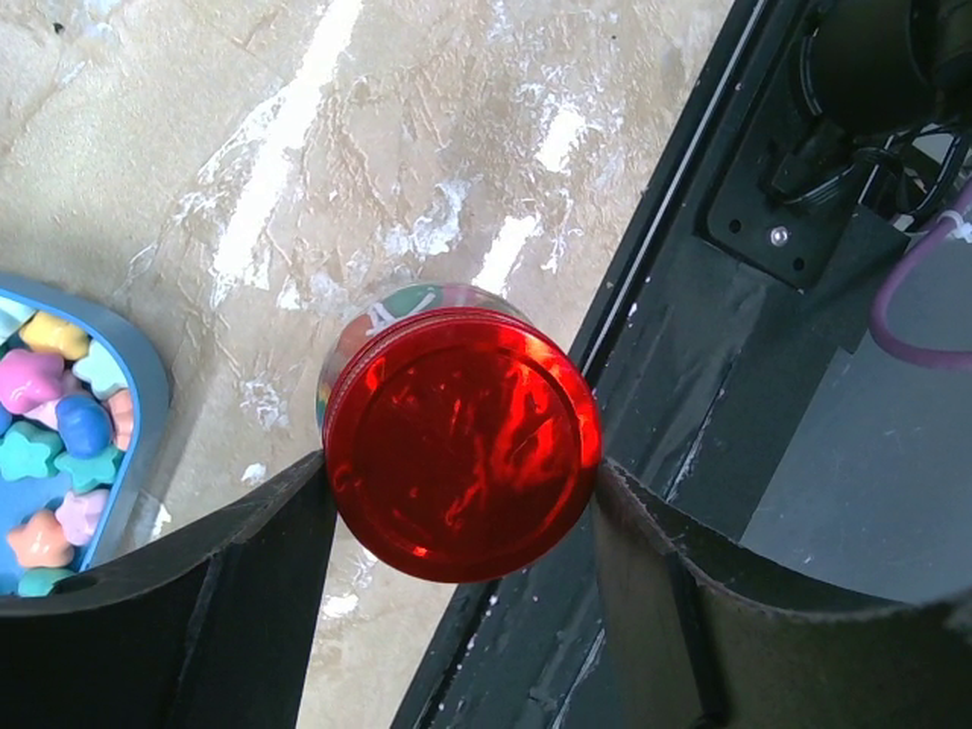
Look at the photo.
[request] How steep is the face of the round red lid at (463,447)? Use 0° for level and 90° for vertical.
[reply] 1°.
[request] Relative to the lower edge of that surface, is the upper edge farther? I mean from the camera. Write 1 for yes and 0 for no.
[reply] 0
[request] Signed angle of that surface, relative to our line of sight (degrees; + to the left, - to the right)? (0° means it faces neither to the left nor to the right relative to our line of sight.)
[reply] -8
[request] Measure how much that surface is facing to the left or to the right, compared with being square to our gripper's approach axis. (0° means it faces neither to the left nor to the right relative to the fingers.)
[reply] 13° to the right.
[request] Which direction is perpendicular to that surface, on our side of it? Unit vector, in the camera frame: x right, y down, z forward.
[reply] (0.17, 0.14, -0.98)
